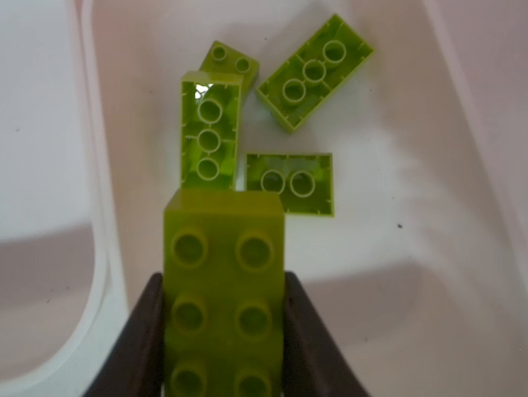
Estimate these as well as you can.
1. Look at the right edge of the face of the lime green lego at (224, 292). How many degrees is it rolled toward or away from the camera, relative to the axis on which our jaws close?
3° toward the camera.
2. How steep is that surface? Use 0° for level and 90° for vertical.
5°.
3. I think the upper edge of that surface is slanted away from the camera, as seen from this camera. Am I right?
No.
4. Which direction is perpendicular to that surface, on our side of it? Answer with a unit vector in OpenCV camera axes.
x=0.10, y=0.13, z=-0.99
